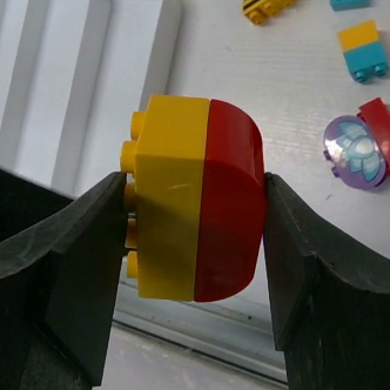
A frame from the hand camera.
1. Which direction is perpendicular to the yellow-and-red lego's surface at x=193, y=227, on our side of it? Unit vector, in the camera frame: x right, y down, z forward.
x=-0.05, y=0.63, z=-0.77
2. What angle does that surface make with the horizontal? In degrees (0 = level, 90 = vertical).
45°
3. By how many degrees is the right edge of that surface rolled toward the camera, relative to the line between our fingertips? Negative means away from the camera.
1
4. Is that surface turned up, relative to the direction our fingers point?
yes
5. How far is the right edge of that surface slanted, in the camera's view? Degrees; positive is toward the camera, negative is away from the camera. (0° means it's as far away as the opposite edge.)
4
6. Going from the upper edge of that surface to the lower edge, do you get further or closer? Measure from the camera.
further
